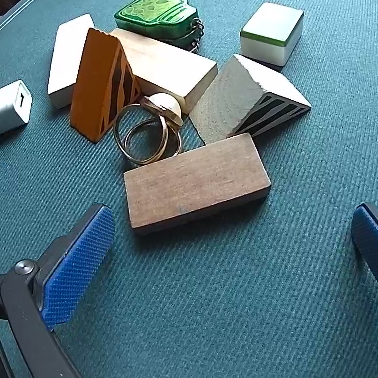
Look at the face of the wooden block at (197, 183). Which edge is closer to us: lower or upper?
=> lower
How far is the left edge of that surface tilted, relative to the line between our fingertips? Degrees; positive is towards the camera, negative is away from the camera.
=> -5
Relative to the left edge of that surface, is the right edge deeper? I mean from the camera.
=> nope
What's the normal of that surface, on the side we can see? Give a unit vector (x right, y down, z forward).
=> [-0.21, -0.39, -0.90]
